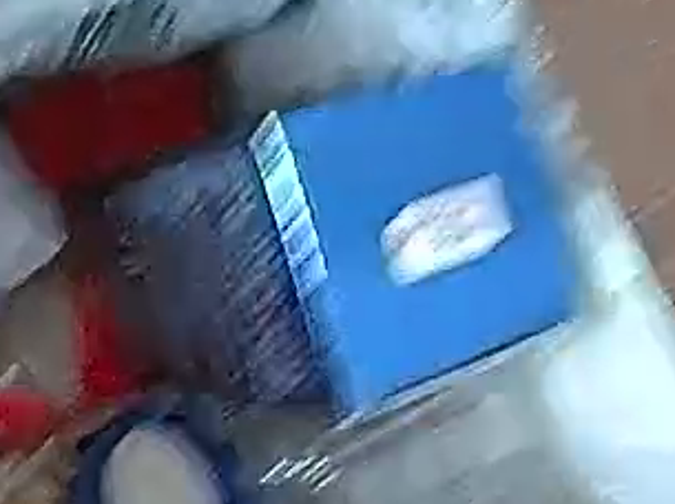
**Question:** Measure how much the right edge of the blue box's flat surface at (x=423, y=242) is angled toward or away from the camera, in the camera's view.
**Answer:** away by 28°

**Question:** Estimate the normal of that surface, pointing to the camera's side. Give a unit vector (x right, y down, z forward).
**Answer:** x=0.42, y=-0.11, z=-0.90

